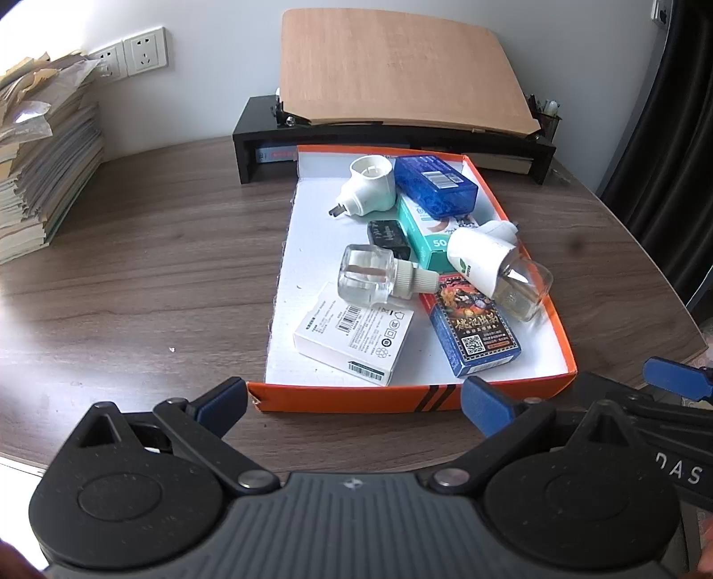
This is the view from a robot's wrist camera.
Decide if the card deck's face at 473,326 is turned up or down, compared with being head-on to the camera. up
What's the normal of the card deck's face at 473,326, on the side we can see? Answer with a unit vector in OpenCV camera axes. [0.04, -0.66, -0.75]
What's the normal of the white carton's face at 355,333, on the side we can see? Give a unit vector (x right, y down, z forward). [0.04, -0.67, -0.74]
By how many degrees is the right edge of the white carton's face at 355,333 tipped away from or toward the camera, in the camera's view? 3° away from the camera
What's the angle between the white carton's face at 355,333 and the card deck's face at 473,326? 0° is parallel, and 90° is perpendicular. 0°
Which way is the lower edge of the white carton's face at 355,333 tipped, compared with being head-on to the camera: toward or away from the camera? toward the camera
